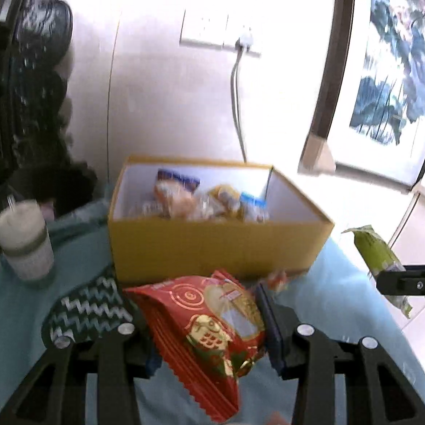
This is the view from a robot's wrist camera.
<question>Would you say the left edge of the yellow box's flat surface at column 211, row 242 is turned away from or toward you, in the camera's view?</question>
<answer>Toward</answer>
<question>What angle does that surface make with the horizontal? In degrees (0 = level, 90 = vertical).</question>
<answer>89 deg</answer>
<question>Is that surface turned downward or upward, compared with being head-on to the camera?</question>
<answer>Down</answer>
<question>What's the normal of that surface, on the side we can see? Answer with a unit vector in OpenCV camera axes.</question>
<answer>(0.22, 0.55, -0.81)</answer>
